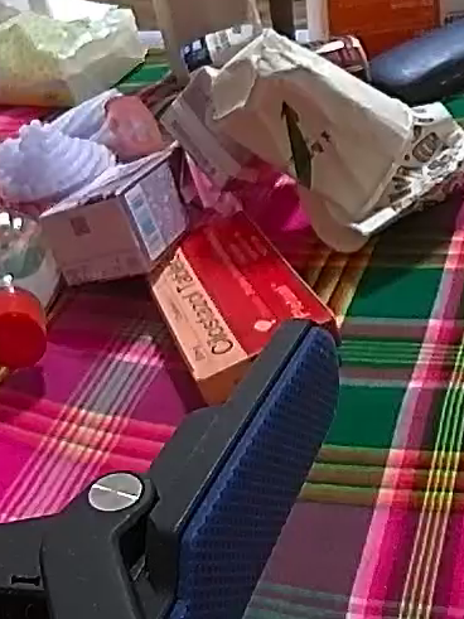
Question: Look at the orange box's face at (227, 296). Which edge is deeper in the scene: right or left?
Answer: Left.

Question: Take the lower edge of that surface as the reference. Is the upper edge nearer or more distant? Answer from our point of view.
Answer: More distant.

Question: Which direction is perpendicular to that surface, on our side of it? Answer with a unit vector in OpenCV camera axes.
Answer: (-0.27, -0.79, -0.55)

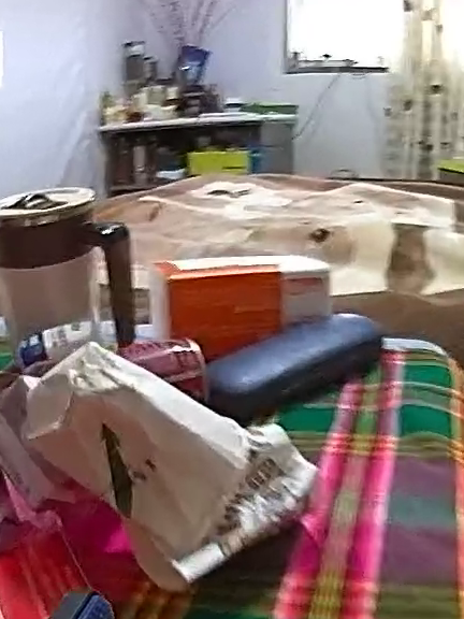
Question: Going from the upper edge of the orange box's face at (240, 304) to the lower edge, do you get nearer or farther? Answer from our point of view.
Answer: Farther.

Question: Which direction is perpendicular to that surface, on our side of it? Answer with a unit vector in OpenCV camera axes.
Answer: (0.26, 0.14, -0.95)

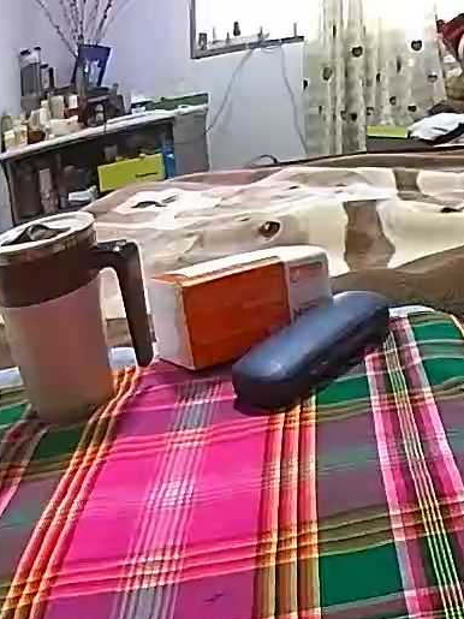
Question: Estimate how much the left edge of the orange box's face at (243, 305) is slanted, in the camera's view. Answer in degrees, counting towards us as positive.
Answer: 24

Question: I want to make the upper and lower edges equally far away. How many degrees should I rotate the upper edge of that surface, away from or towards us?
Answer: Turn it away from us by 3°.

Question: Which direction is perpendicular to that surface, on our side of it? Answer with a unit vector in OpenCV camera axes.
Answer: (0.39, 0.05, -0.92)

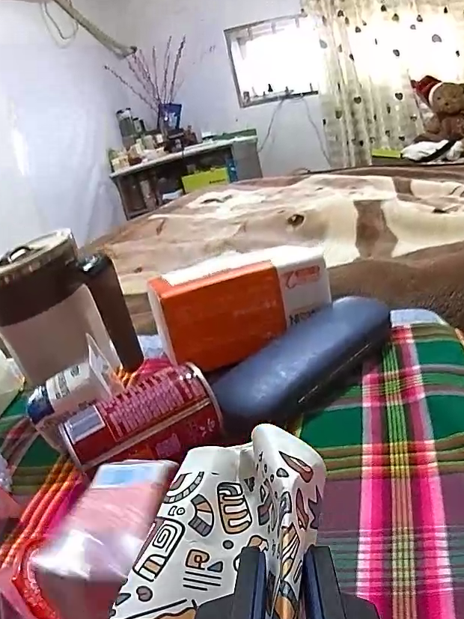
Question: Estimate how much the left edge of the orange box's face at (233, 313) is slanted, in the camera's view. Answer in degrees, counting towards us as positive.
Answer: 17

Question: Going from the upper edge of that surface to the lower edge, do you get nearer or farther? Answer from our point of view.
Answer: Farther.

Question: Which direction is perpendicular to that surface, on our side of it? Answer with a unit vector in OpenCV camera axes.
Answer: (0.28, 0.15, -0.95)

